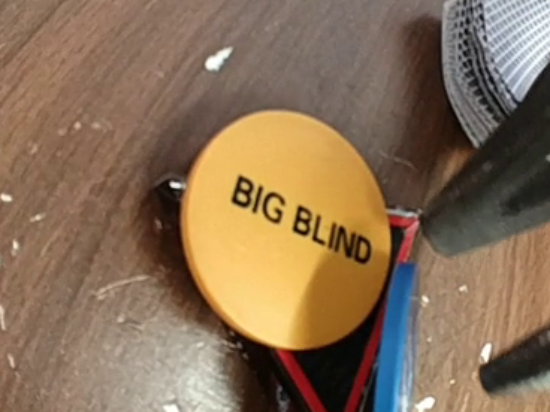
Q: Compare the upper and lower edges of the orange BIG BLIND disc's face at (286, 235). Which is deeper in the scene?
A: upper
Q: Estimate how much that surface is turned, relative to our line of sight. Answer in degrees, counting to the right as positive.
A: 33
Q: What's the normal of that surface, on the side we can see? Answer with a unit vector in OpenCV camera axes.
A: (0.52, -0.20, -0.83)
